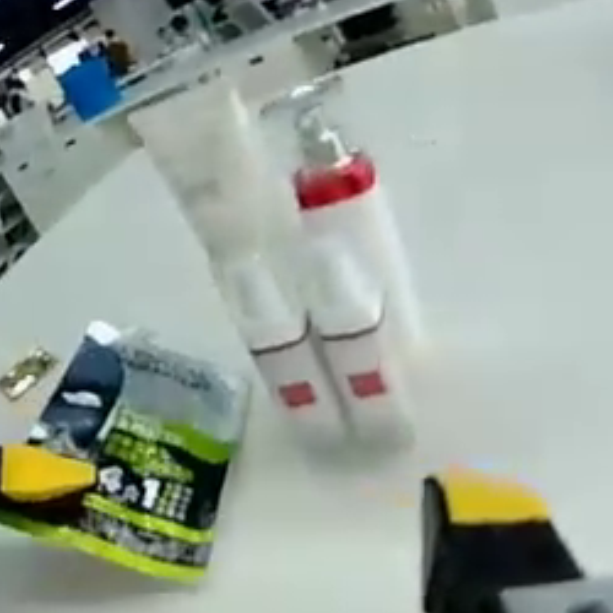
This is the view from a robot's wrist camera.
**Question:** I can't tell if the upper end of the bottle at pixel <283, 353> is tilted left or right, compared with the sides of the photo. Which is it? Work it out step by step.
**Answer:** Ends: upper <237, 258>; lower <328, 448>
Result: Left.

